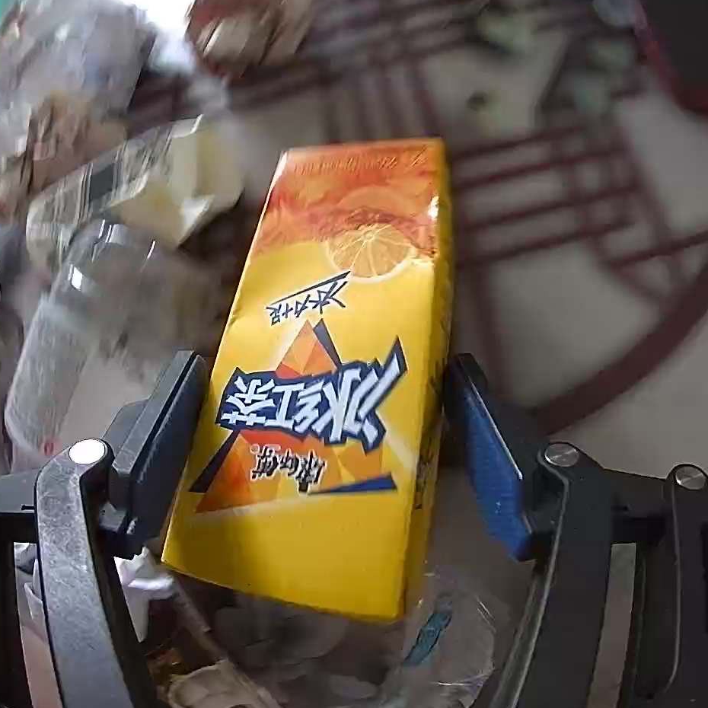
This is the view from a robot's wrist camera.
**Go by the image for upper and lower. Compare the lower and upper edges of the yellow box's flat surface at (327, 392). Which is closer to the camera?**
lower

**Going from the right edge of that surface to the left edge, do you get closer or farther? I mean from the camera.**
farther

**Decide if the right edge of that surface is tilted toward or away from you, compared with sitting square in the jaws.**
toward

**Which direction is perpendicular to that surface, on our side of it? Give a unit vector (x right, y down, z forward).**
(-0.23, -0.41, -0.88)

